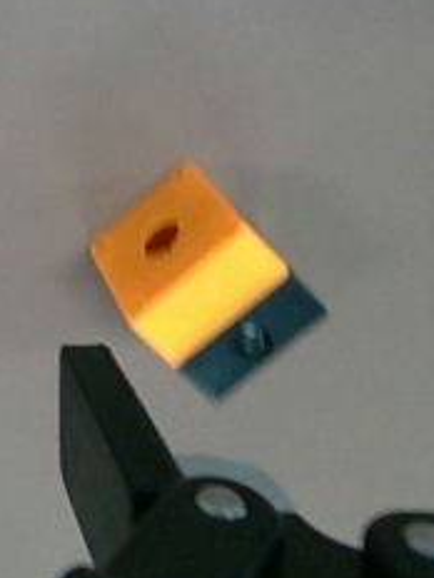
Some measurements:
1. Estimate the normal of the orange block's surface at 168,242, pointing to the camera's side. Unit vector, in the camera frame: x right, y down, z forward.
x=-0.56, y=-0.57, z=-0.60
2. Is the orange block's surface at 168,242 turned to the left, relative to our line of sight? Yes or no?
yes
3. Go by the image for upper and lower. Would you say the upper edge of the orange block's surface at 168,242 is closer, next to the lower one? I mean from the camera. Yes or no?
no
